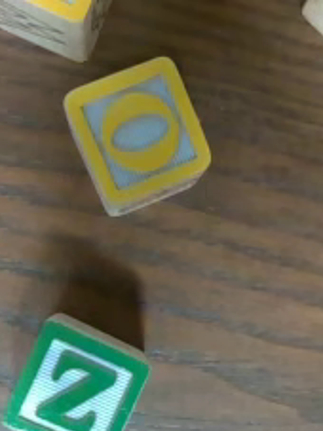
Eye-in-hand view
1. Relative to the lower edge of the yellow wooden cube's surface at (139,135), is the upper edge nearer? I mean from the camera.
No.
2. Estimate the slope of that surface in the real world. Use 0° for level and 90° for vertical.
2°.
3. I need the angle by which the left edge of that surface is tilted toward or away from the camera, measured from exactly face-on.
Toward by 3°.
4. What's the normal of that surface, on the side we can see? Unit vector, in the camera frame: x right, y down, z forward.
(0.08, -0.07, -0.99)
